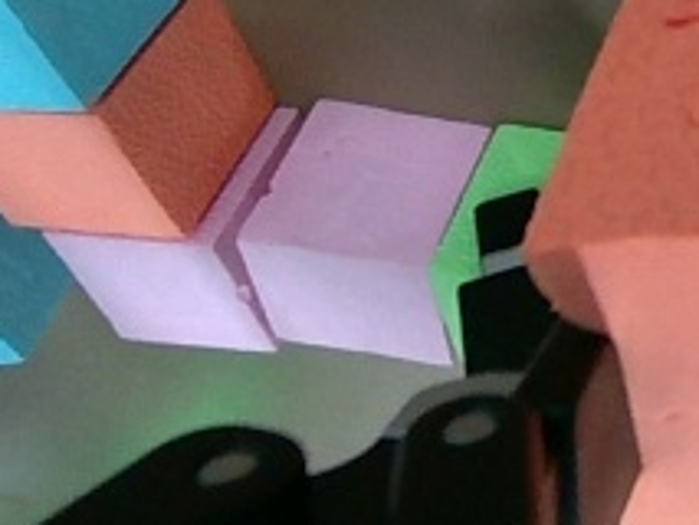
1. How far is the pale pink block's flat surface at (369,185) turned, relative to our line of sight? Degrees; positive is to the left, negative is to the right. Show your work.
Normal (right, down, forward): (-0.22, -0.55, -0.81)
Result: 15
